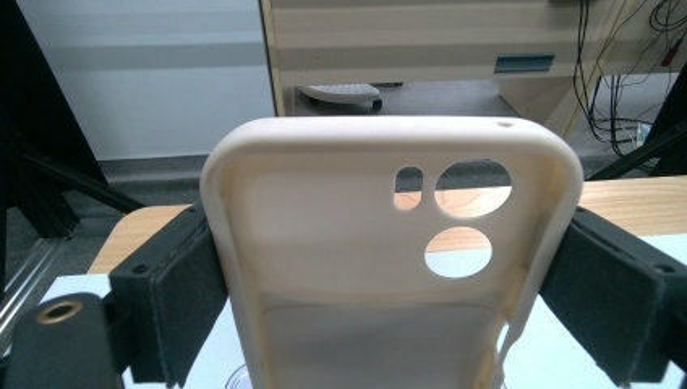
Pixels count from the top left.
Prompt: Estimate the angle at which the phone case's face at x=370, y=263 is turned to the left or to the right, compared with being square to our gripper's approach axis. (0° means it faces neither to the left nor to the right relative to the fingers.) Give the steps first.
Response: Normal (right, down, forward): [0.02, 0.46, -0.89]
Fingers: [0.00, -0.30, 0.95]
Result: 1° right.

